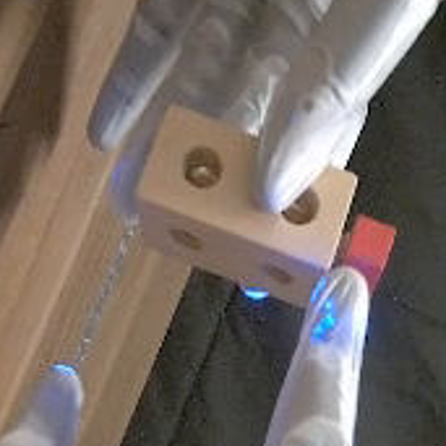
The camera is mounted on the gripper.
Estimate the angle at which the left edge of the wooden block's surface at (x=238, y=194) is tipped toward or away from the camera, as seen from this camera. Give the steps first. Normal (right, down, forward): [0.04, -0.48, -0.88]
Result: toward by 4 degrees
